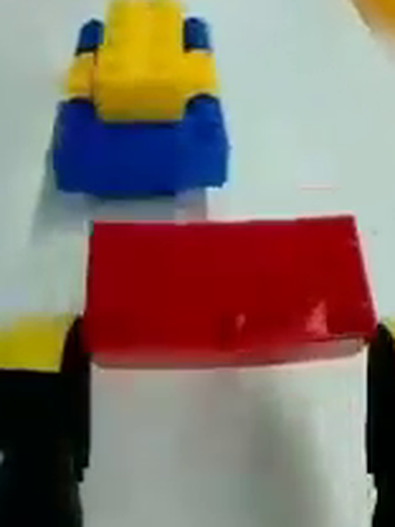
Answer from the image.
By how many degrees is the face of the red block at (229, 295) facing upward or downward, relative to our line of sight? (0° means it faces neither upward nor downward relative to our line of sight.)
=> 21 deg upward.
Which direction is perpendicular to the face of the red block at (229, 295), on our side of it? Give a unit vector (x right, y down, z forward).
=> (-0.01, -0.42, -0.91)
